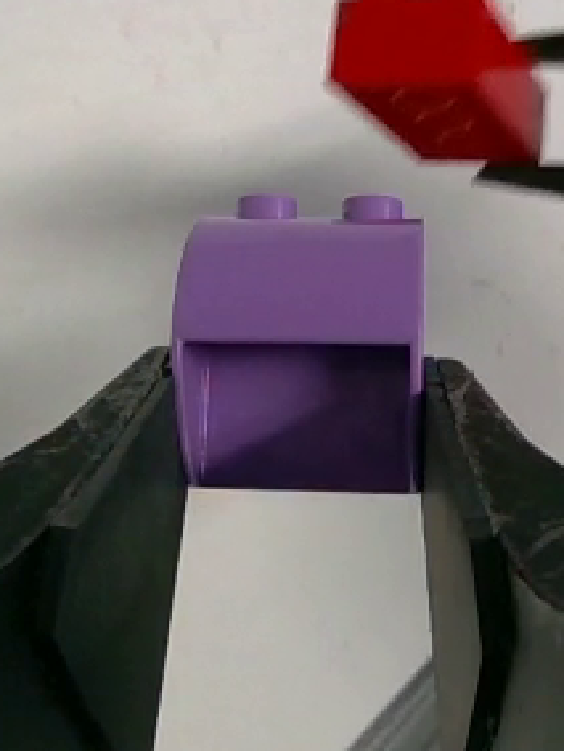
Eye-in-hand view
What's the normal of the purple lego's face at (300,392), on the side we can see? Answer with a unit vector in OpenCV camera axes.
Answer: (-0.11, 0.17, -0.98)
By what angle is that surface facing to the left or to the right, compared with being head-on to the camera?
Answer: left by 5 deg
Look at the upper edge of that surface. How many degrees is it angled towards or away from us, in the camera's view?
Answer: towards by 11 deg
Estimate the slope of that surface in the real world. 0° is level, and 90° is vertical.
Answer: 52 deg
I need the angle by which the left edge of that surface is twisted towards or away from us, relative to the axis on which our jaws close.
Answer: away by 2 deg
